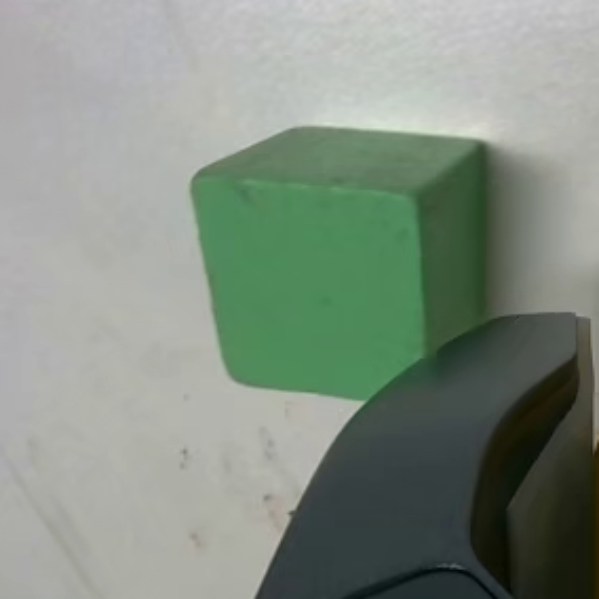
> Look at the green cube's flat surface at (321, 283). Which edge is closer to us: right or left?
right
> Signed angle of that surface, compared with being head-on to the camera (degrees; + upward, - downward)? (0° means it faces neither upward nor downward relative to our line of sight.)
-23
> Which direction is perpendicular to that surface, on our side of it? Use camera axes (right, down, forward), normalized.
x=-0.43, y=0.38, z=-0.82
